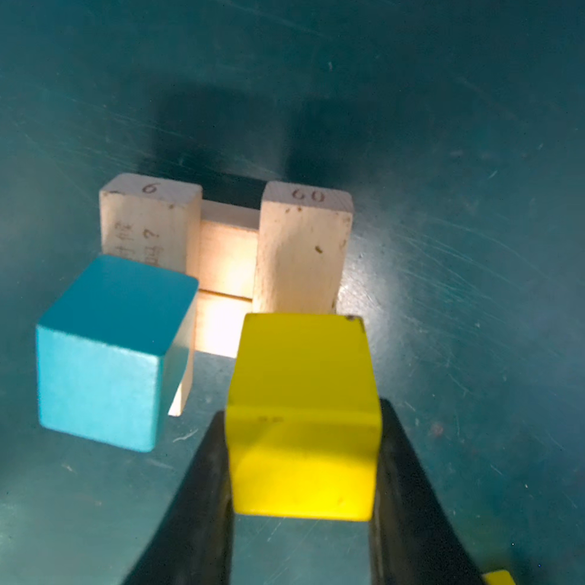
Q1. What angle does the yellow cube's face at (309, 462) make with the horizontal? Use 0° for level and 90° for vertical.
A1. 6°.

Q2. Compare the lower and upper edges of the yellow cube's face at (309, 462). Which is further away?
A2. The lower edge.

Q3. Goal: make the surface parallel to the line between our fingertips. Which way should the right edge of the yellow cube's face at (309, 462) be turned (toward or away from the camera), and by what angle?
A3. Turn it away from the camera by 2°.

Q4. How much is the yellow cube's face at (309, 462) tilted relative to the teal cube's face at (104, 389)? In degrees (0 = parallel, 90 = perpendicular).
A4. 3°.

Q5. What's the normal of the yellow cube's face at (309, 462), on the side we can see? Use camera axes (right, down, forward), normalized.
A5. (-0.01, 0.48, -0.88)

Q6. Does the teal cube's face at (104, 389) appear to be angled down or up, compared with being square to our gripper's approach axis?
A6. Up.

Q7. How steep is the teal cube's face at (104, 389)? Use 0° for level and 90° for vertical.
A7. 5°.

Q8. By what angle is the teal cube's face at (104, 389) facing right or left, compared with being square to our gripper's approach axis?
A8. Left by 5°.

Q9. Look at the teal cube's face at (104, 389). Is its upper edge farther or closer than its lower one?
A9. Closer.

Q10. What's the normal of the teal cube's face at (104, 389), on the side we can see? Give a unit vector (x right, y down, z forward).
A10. (-0.06, 0.50, -0.86)

